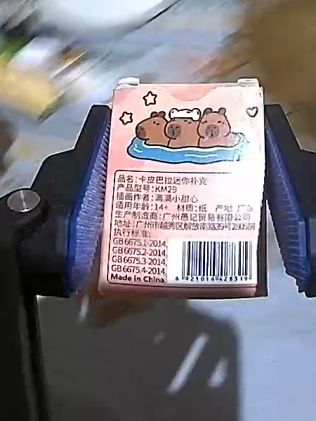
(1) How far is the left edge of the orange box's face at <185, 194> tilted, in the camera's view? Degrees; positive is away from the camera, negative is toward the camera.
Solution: 1
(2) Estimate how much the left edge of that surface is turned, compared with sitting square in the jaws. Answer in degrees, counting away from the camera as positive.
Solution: 2
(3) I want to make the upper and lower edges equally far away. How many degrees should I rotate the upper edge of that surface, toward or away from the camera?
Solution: Turn it toward the camera by 8°
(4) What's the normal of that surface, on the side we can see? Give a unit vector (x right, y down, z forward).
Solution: (-0.08, -0.10, -0.99)
